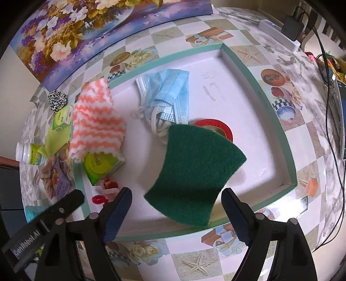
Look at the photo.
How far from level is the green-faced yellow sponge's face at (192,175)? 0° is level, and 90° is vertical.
12°
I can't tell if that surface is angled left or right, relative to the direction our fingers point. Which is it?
left
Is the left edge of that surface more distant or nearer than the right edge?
more distant
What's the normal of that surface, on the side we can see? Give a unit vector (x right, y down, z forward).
[-0.30, -0.02, -0.95]
